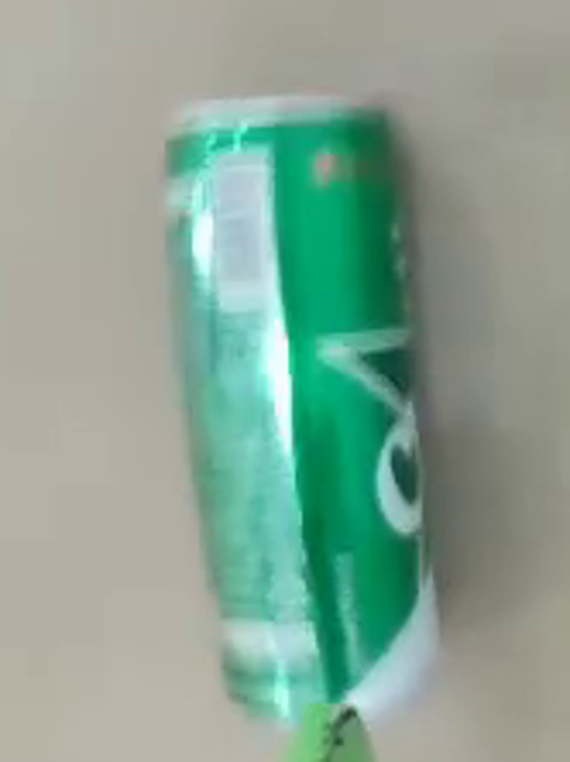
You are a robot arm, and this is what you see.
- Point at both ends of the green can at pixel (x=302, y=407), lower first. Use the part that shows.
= (x=337, y=716) and (x=283, y=96)
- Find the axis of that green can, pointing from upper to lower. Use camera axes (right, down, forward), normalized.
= x=0.09, y=0.99, z=0.09
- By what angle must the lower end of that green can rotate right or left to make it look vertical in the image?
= Turn it left by 5 deg.
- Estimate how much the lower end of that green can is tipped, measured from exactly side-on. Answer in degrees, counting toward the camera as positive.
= -7
